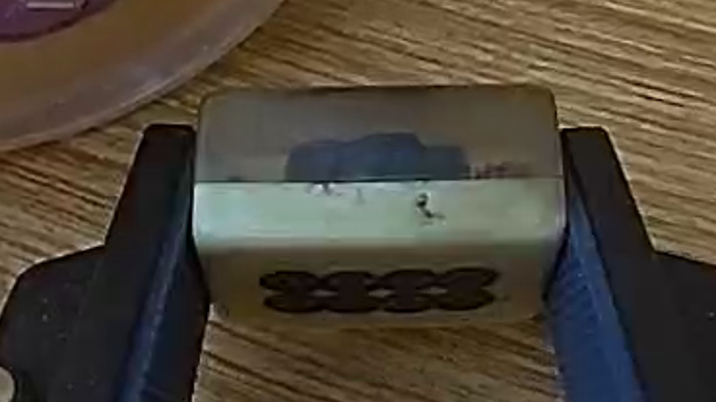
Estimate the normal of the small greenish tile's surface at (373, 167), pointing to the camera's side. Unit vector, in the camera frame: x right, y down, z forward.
(-0.02, -0.50, -0.87)
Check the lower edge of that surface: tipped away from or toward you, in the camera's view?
toward
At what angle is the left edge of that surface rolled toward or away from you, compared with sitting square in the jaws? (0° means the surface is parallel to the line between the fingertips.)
1° away
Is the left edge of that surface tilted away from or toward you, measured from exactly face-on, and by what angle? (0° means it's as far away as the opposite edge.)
0°
